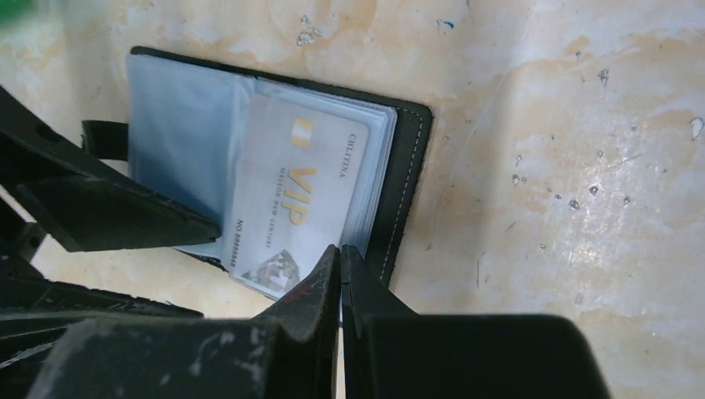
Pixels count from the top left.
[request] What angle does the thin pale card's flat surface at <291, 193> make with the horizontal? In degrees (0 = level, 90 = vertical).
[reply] 2°.
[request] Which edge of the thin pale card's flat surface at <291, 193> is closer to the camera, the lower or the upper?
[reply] The upper edge.
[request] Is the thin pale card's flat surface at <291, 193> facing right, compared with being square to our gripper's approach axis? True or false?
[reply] False.
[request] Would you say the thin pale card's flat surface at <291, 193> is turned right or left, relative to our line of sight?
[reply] Left.
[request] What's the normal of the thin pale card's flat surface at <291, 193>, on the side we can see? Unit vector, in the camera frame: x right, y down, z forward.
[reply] [-0.36, 0.18, -0.92]
